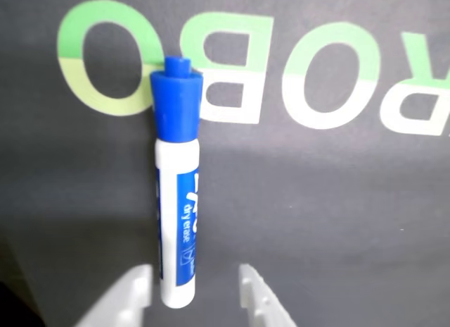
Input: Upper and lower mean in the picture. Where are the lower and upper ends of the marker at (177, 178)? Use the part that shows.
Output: (177, 308) and (176, 57)
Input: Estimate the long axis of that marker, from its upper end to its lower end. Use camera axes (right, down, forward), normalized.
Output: (-0.08, 0.89, 0.44)
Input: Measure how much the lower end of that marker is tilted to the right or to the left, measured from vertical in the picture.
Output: 0 degrees
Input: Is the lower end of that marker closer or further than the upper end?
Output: further
